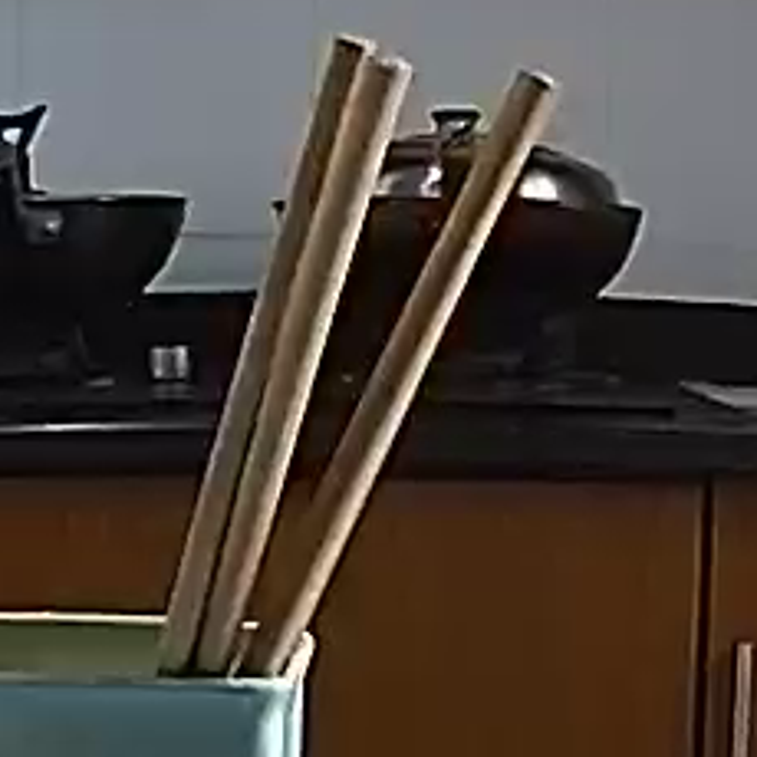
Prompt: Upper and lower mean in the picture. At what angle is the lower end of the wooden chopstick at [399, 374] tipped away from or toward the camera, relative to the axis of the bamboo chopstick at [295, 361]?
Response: toward by 12 degrees

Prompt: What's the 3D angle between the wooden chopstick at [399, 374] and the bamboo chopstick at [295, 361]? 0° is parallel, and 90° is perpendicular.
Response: 14 degrees

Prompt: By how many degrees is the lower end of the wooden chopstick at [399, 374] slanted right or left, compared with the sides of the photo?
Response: left by 24 degrees

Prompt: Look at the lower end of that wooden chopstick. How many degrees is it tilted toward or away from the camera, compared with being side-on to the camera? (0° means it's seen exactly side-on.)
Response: away by 9 degrees

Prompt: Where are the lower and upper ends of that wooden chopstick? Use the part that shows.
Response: [262, 677] and [537, 73]

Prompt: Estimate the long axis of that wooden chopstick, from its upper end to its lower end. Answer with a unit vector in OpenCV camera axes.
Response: x=-0.40, y=0.90, z=0.15

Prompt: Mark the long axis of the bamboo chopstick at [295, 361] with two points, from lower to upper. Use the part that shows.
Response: [209, 674] and [382, 50]

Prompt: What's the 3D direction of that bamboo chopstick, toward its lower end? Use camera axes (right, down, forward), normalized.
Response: x=-0.27, y=0.90, z=0.35

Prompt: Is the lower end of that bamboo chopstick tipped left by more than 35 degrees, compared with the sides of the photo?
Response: no

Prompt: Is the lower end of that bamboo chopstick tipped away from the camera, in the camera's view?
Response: yes

